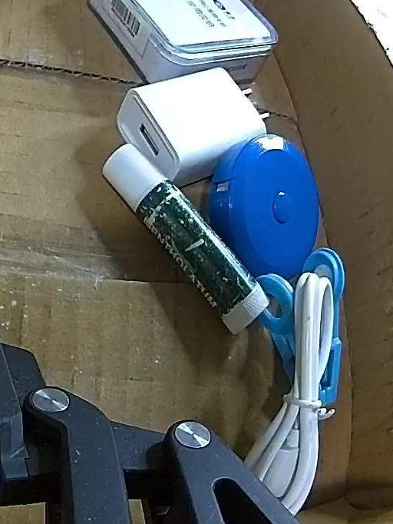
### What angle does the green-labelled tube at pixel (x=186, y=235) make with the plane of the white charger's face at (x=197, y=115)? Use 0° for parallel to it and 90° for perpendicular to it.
3°

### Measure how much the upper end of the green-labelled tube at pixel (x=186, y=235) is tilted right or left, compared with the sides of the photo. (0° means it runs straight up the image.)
39° left

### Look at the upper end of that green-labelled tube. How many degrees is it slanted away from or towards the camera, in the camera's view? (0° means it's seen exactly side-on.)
6° away from the camera

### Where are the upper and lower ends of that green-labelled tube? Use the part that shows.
(x=113, y=151) and (x=252, y=321)

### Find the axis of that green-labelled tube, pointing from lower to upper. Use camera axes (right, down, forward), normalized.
[-0.65, -0.76, 0.04]

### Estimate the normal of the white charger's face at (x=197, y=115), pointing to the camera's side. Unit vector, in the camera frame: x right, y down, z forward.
[0.45, -0.36, -0.82]

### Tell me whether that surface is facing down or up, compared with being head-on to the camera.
up

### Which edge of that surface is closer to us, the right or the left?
the left edge

